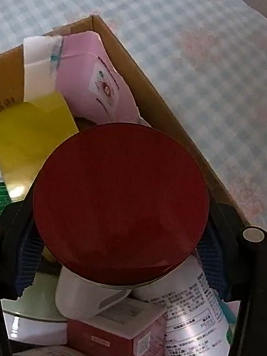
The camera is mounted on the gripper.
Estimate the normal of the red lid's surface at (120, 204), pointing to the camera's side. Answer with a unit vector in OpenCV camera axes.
(0.06, -0.33, -0.94)
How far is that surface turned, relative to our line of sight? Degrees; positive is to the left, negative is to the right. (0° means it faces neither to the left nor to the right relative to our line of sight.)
-1
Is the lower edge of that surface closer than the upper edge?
Yes
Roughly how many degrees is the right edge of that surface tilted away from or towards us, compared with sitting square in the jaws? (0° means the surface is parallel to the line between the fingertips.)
Away from us by 1 degree
